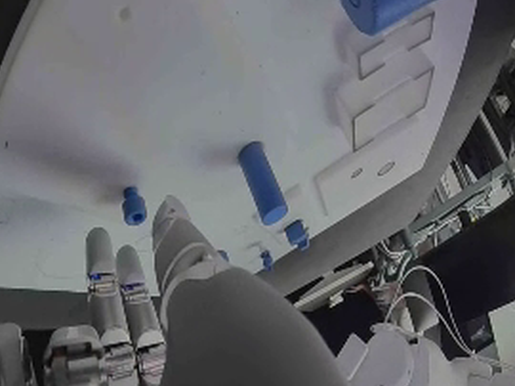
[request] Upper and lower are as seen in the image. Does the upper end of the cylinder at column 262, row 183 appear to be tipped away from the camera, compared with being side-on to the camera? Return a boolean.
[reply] true
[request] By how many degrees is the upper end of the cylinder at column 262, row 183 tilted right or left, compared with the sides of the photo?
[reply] 23 degrees left
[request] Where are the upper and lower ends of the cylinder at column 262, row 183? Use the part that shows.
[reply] column 246, row 146 and column 277, row 220
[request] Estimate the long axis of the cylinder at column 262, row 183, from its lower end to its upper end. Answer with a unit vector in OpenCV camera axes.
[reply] x=-0.40, y=-0.80, z=0.44
